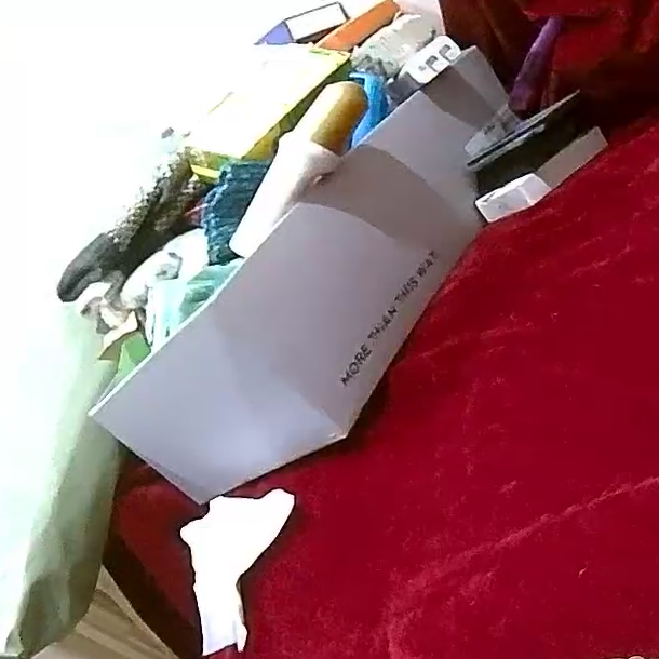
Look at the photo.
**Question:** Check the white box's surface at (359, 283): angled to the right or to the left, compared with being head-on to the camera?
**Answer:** Right.

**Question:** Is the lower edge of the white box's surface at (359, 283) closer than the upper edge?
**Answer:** Yes.

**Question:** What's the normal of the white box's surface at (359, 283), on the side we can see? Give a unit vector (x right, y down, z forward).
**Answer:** (0.57, -0.27, -0.78)

